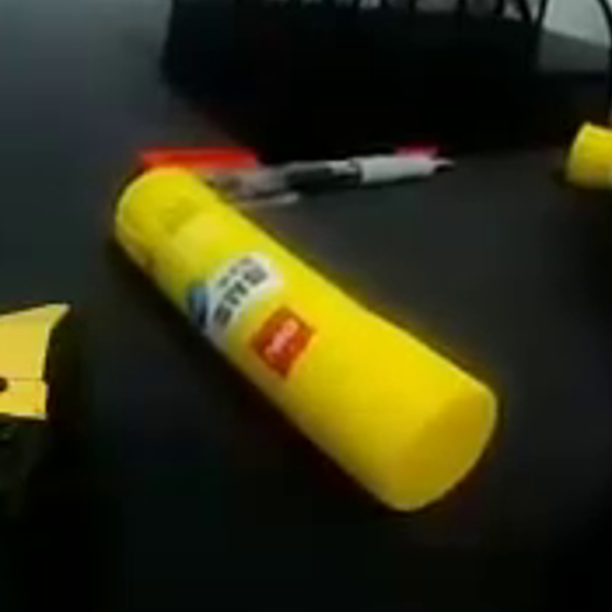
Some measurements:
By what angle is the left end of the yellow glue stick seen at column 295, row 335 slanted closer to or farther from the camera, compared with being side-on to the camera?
44 deg farther from the camera
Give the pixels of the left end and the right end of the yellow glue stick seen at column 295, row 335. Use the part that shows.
column 135, row 182 and column 468, row 473
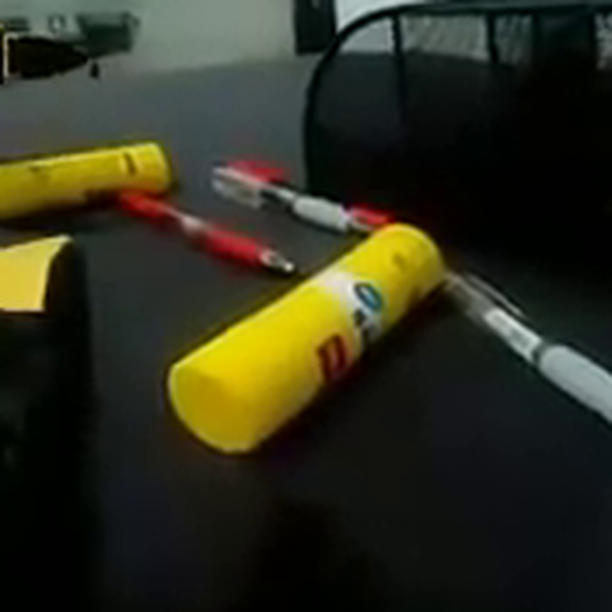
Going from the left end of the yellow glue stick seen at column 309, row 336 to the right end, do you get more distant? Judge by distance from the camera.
Yes
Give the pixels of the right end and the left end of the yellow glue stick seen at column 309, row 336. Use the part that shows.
column 430, row 241 and column 185, row 424
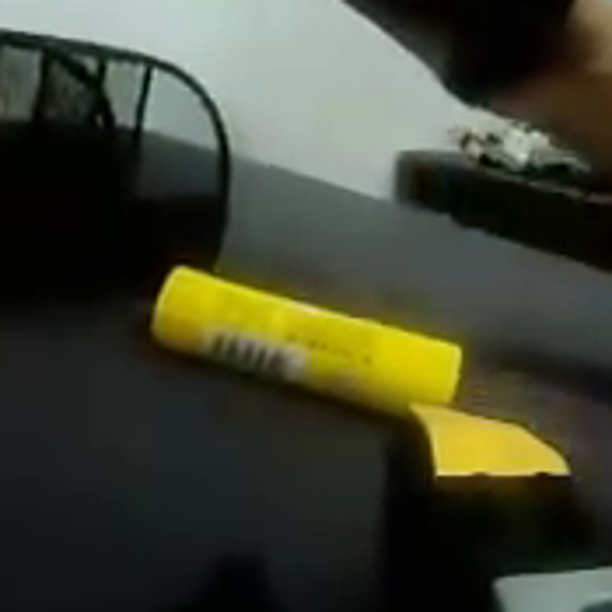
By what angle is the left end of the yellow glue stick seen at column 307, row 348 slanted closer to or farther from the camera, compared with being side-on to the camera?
2 deg farther from the camera
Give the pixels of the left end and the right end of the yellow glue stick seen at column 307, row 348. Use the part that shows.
column 156, row 303 and column 457, row 387
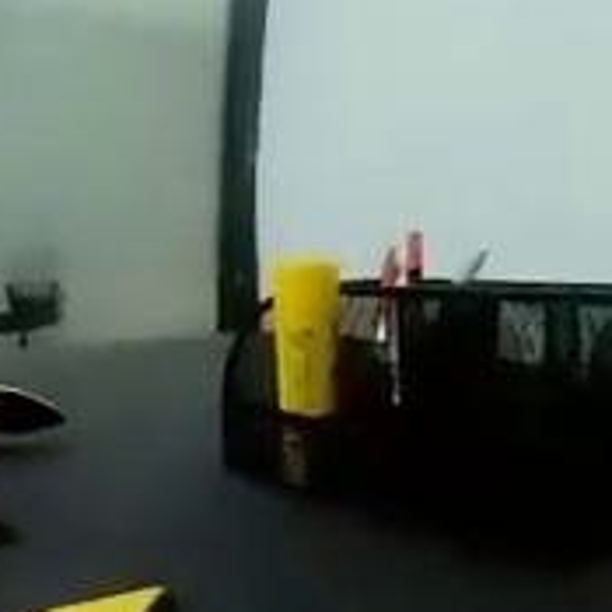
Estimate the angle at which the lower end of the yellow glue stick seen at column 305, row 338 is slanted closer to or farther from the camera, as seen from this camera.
2 deg farther from the camera
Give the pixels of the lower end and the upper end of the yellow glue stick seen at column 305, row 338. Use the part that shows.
column 305, row 417 and column 307, row 259
